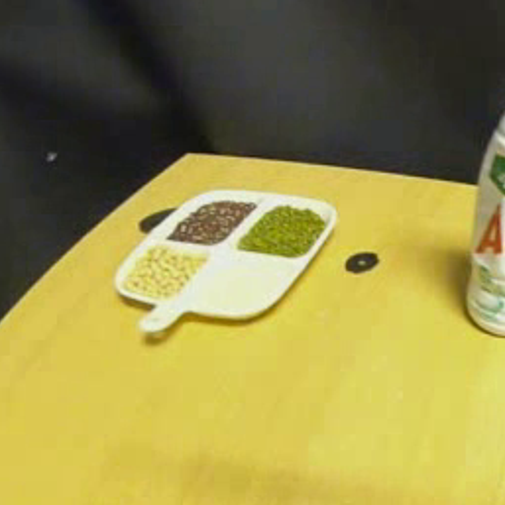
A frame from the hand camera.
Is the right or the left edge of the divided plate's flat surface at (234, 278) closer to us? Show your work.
Normal (right, down, forward): (-0.15, -0.80, -0.58)
Result: Right

